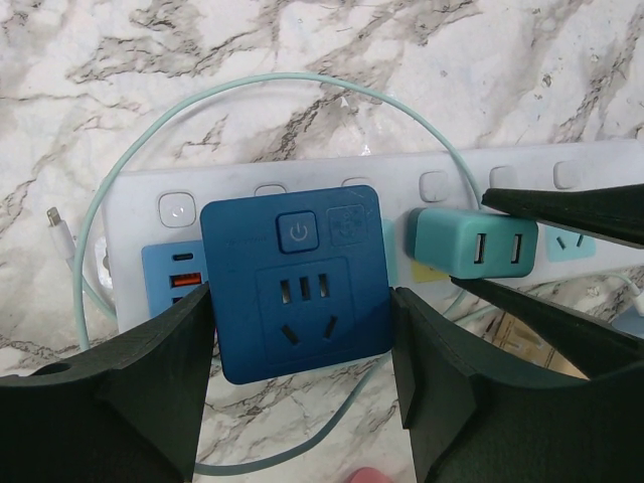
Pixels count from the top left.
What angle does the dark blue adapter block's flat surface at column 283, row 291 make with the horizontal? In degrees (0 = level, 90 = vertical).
2 deg.
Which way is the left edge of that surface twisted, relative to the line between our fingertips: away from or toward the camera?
Toward.
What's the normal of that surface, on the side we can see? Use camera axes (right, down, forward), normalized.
x=0.21, y=0.01, z=-0.98
